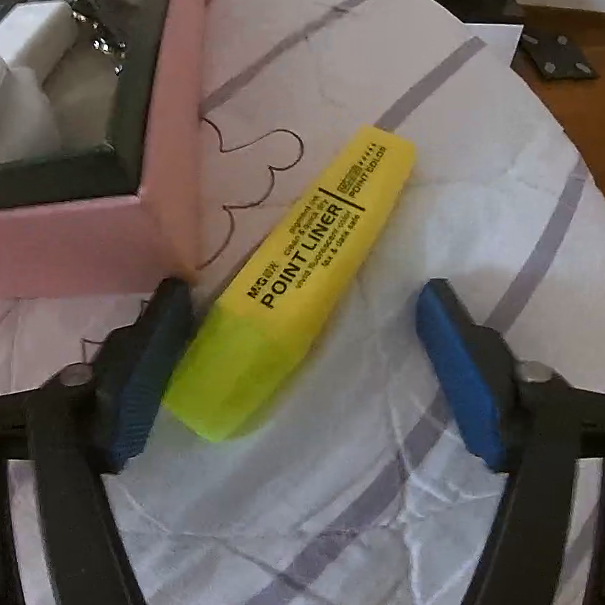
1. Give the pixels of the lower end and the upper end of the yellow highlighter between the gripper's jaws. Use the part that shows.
[189, 428] and [391, 130]
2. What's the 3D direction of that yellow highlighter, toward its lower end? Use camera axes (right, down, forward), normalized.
(-0.52, 0.80, -0.31)
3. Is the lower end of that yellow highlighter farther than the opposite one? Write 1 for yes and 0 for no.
0
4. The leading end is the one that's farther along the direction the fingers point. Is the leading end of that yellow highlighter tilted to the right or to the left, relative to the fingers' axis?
right
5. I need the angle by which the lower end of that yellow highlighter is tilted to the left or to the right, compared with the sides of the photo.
left by 34°
